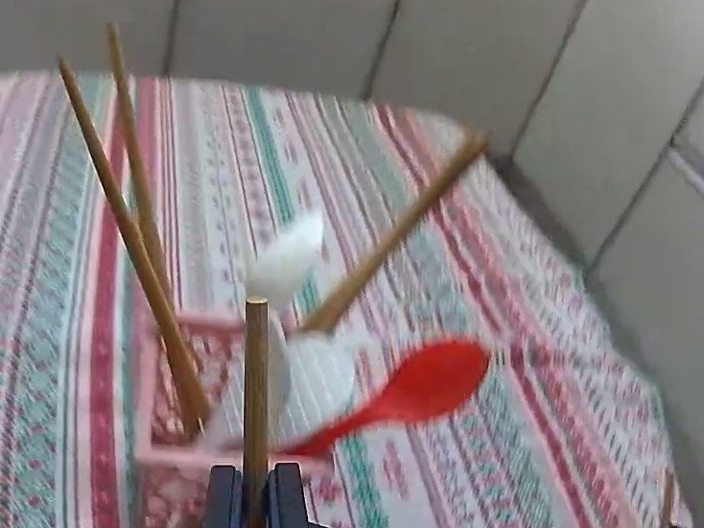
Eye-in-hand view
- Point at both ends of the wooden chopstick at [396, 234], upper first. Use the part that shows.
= [483, 134] and [308, 335]
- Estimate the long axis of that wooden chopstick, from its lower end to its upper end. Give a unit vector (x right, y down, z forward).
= (0.66, -0.75, 0.00)
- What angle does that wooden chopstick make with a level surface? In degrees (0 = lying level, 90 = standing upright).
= 50°.
